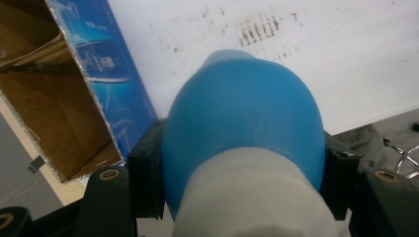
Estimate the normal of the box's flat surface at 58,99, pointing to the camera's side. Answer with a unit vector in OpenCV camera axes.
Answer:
(0.94, -0.32, -0.15)
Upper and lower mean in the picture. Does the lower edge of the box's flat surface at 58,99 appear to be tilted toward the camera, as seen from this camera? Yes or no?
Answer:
Yes.
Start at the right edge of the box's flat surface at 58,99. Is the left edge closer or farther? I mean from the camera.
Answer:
Closer.
